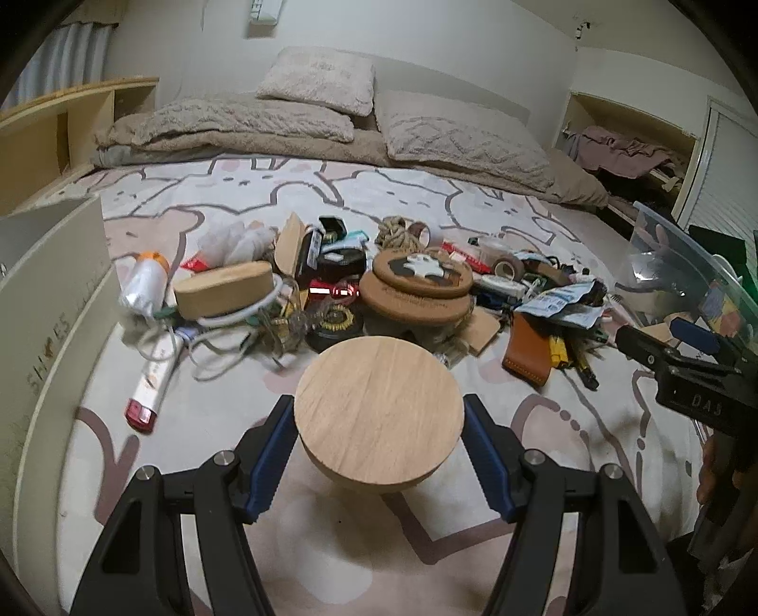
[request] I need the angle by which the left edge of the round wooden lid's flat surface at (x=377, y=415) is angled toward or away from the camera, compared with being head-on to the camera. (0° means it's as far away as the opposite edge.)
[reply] 4 degrees toward the camera
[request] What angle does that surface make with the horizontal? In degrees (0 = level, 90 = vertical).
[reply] 7 degrees
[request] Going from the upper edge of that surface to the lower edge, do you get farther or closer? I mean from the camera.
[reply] Closer
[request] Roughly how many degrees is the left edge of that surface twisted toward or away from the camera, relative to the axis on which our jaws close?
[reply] 2 degrees toward the camera
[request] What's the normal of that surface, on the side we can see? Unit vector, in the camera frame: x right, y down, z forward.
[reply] (0.06, -0.75, -0.66)
